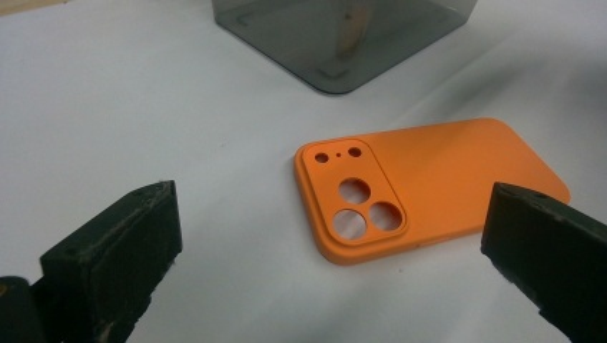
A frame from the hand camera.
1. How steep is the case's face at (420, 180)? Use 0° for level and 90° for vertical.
2°.
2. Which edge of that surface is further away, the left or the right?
The right edge.
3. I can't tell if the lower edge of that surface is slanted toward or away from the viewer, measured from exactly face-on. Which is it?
Toward the viewer.
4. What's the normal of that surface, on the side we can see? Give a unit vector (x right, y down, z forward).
(0.10, -0.60, -0.79)
